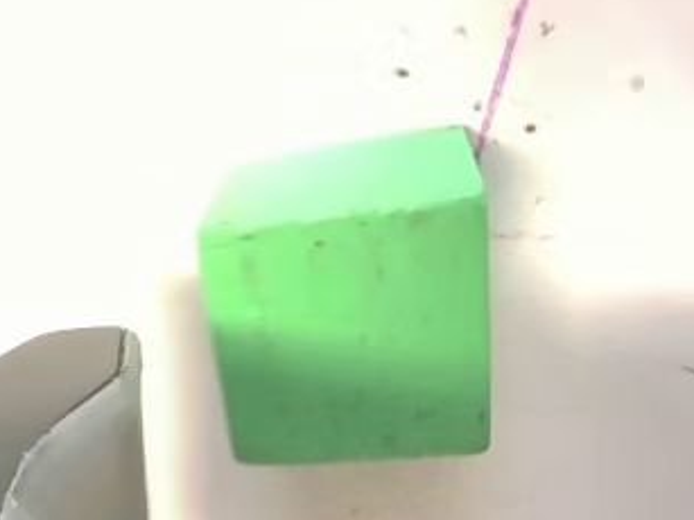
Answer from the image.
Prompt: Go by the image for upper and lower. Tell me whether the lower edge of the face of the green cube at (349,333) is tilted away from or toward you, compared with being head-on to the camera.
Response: away from me

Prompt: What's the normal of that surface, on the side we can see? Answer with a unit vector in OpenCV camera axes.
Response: [0.01, 0.31, -0.95]

